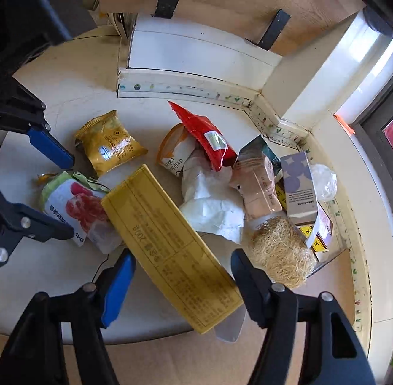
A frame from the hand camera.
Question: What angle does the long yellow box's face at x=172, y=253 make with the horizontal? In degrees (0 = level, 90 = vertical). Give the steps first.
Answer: Normal (right, down, forward): (0.01, -0.18, -0.98)
Up: (0.32, -0.48, -0.82)
Result: 27°.

